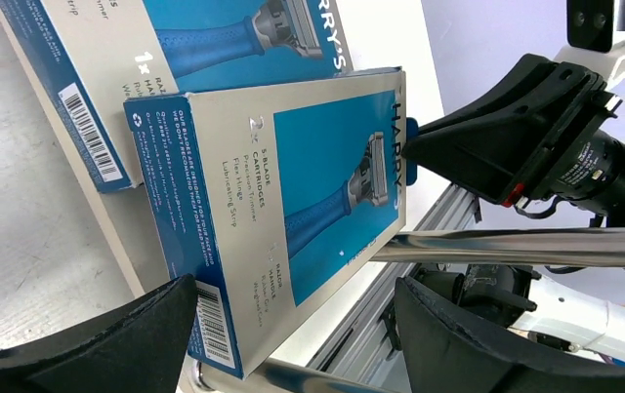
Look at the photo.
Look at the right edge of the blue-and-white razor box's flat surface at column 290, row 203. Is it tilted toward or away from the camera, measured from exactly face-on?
Away
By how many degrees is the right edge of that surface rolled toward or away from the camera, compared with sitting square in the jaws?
Away by 58 deg
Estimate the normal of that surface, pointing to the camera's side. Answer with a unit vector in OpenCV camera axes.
[0.84, 0.07, -0.54]
